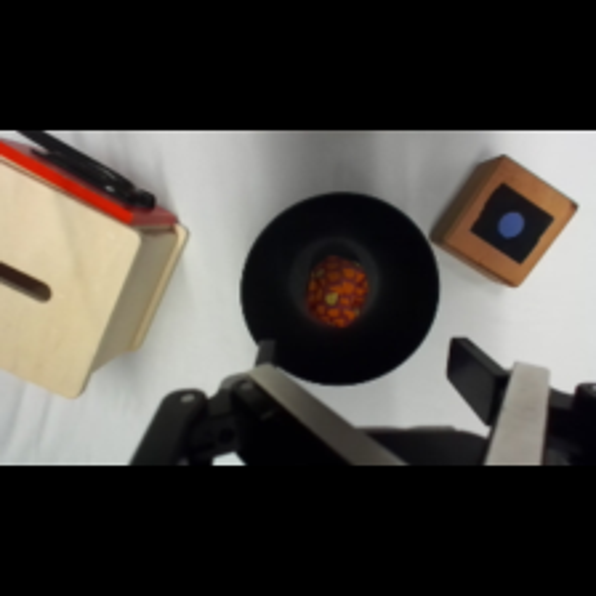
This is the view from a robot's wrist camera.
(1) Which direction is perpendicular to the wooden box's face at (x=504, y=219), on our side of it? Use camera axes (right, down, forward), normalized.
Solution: [-0.03, 0.19, -0.98]
